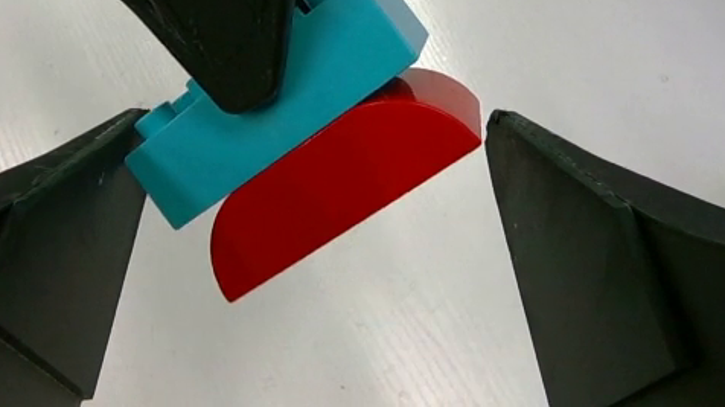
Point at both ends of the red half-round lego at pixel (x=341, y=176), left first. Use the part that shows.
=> (x=209, y=271) and (x=466, y=85)
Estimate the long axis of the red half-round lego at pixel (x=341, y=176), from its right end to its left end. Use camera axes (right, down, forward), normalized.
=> [-0.78, 0.53, 0.33]
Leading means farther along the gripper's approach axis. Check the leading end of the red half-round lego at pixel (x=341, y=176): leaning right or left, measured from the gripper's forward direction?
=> right
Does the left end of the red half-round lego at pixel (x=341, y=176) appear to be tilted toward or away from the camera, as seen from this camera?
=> away
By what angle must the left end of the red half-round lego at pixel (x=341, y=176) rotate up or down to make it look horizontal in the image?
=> turn it up by 36 deg
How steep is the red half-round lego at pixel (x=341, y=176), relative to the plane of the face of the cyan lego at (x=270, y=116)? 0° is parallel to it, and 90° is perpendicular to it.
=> 2 deg
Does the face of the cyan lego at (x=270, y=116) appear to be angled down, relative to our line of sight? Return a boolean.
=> true
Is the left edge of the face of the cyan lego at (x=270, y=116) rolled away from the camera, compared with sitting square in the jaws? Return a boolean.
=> true
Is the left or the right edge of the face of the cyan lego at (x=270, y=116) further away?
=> left
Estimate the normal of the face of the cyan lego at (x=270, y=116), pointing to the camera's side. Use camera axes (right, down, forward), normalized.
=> [-0.10, 0.35, -0.93]
